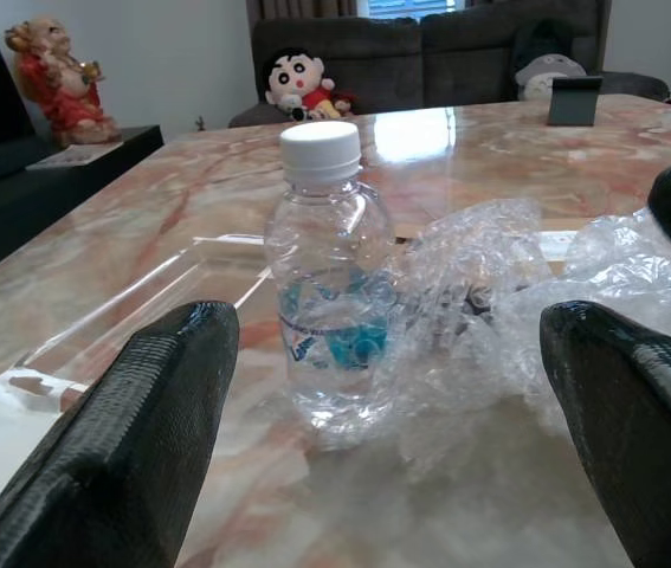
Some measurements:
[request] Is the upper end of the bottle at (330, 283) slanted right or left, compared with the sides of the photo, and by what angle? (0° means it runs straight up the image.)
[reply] left by 1°
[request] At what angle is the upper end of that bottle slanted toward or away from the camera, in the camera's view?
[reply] toward by 23°
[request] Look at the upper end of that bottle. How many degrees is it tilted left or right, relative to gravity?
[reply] right by 6°
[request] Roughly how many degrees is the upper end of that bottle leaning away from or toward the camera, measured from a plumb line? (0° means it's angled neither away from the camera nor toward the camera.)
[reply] away by 8°
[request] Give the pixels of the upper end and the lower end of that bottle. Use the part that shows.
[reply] (327, 121) and (334, 446)
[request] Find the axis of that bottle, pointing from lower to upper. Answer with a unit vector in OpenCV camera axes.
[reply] [-0.02, -0.94, -0.35]
